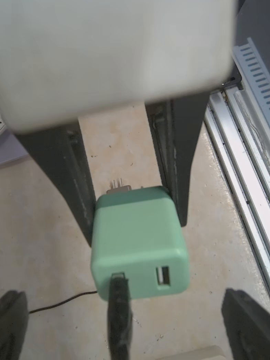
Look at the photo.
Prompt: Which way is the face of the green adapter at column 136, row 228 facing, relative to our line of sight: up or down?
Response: Up

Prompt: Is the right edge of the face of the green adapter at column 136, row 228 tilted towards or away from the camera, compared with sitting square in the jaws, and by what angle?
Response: Towards by 10°

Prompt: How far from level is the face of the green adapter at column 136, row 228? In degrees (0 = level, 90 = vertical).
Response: 36°

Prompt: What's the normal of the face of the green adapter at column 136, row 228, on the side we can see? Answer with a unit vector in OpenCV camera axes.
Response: [-0.12, -0.76, -0.64]

